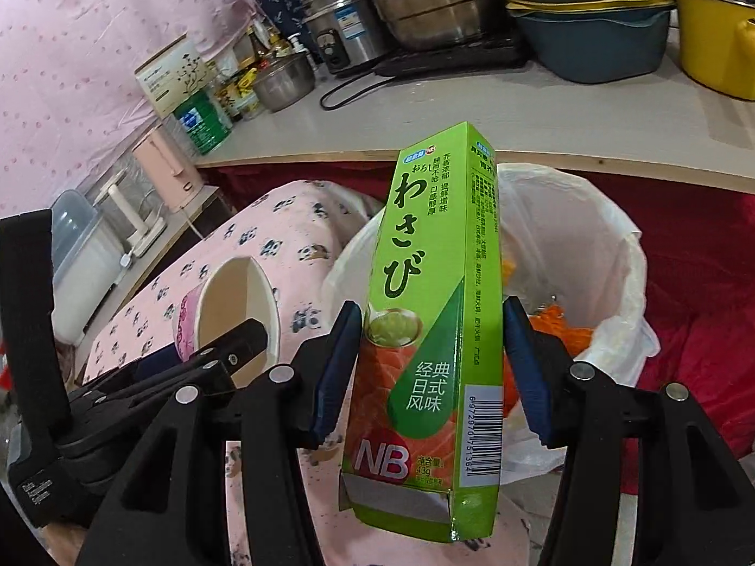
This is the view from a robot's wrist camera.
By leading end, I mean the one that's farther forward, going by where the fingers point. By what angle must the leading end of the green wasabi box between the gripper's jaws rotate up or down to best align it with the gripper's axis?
turn it 42° down
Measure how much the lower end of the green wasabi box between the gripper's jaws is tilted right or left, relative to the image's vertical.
7° left
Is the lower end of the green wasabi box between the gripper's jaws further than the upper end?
no
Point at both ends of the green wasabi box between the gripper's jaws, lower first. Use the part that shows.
(x=404, y=538) and (x=453, y=121)
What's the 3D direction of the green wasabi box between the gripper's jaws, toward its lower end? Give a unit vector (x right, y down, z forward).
x=-0.18, y=0.91, z=-0.37
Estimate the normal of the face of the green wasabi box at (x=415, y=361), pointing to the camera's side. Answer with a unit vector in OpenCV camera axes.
x=-0.59, y=-0.40, z=-0.70
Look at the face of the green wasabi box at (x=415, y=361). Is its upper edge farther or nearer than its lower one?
farther
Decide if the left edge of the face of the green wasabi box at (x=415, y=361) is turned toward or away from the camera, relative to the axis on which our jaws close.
away from the camera
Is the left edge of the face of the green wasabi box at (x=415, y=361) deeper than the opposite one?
yes
